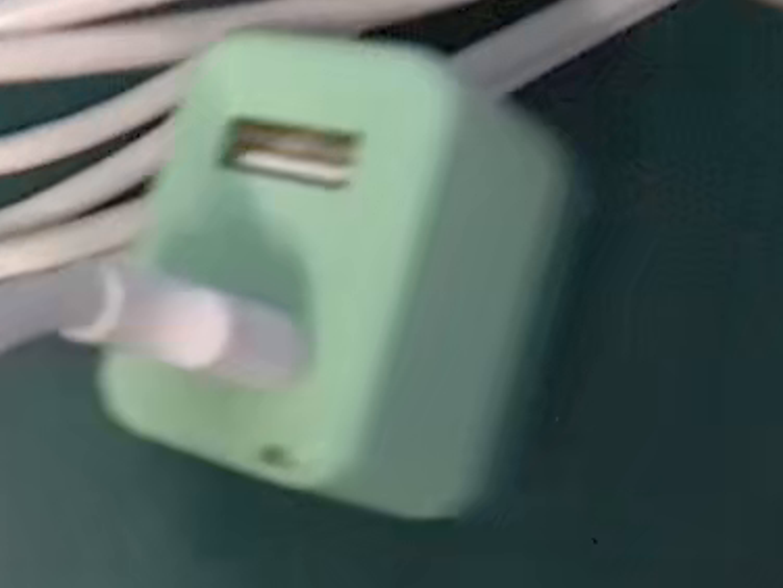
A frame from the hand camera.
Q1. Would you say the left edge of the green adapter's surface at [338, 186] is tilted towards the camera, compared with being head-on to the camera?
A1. No

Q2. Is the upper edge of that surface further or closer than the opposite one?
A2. Further

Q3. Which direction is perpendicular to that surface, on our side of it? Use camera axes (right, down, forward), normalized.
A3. x=-0.13, y=-0.17, z=-0.98

